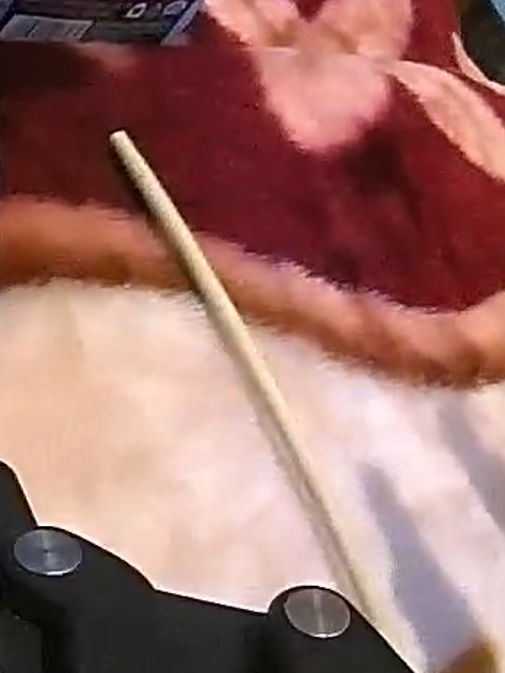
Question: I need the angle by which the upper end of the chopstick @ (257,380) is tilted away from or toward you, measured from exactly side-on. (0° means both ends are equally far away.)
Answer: Away by 4 deg.

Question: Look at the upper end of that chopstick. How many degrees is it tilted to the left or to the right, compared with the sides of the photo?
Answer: Left by 27 deg.

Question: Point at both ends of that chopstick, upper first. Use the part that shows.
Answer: (116,131) and (375,636)

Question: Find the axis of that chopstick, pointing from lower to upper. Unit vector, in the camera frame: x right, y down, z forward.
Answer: (-0.50, -0.86, 0.11)

